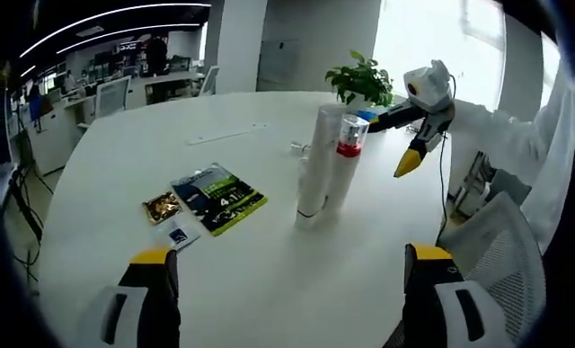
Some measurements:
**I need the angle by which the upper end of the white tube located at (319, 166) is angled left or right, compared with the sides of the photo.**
13° right

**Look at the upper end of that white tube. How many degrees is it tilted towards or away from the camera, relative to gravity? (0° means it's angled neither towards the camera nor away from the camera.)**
0°

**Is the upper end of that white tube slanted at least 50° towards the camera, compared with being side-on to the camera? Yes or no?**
No

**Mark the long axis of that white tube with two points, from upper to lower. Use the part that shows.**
(332, 102) and (303, 228)

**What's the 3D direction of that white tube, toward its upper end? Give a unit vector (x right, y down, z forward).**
[0.11, -0.83, -0.55]

